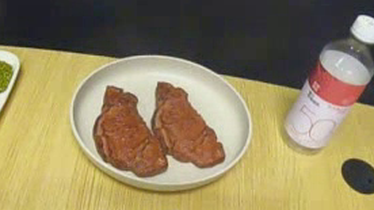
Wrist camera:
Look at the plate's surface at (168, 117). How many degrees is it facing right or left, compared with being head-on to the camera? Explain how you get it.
Normal (right, down, forward): (0.14, -0.68, -0.72)
Result: right by 8°
